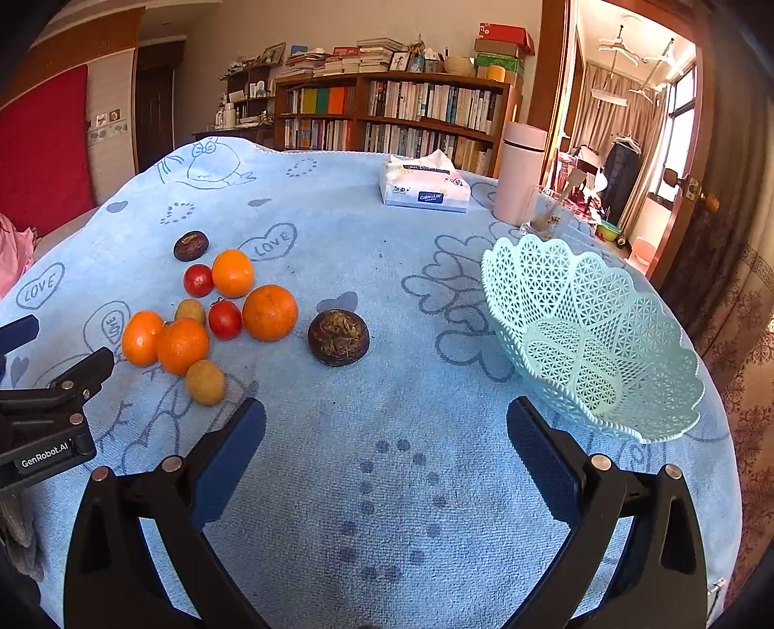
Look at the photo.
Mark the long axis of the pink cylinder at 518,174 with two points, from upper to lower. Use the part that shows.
525,124 and 509,223

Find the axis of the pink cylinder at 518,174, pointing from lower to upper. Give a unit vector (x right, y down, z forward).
(0.02, -0.78, -0.62)

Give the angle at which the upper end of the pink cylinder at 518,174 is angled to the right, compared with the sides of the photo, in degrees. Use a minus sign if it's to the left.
9

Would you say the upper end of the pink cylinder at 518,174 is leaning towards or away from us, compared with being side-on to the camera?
towards

